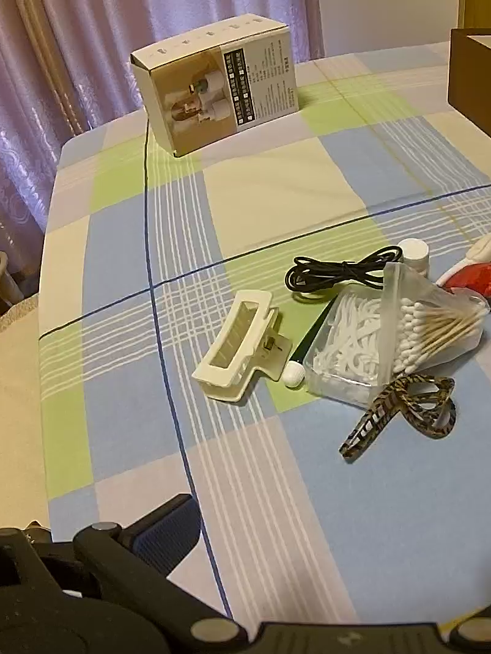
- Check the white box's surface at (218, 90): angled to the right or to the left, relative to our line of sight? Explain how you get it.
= Normal (right, down, forward): x=0.43, y=0.65, z=-0.63
Result: Right.
